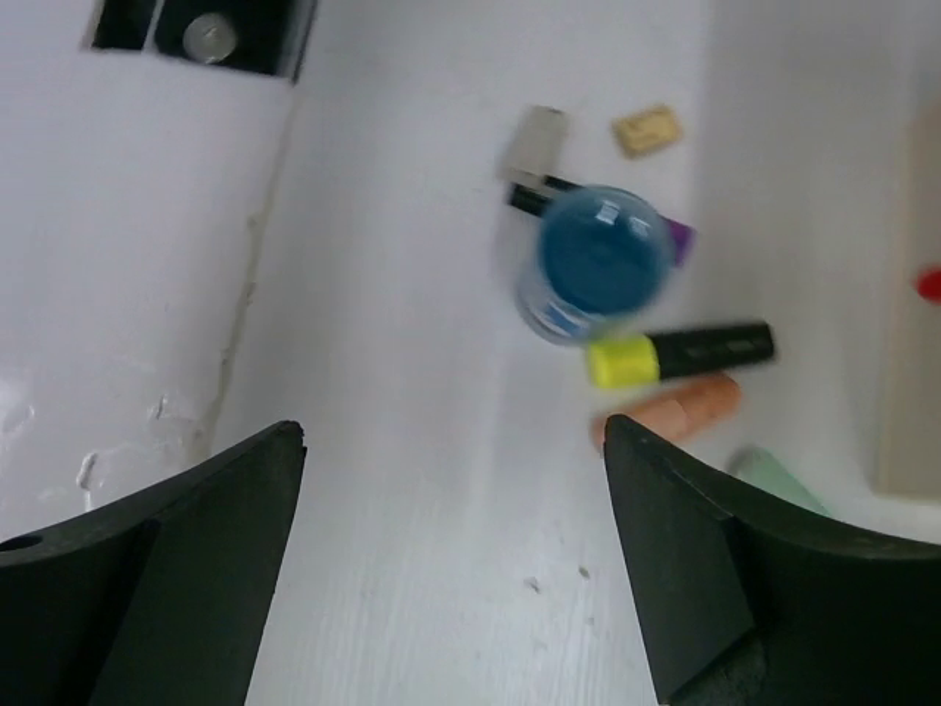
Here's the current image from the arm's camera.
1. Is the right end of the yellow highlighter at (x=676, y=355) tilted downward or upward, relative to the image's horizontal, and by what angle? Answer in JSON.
{"direction": "up", "degrees": 9}
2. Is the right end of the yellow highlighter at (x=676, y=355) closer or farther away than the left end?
farther away
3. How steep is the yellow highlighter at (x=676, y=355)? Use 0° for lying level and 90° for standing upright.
2 degrees
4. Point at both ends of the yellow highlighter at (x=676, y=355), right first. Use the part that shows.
(x=774, y=340) and (x=588, y=369)
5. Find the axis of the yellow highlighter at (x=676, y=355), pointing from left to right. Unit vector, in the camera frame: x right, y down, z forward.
x=0.98, y=-0.14, z=0.11
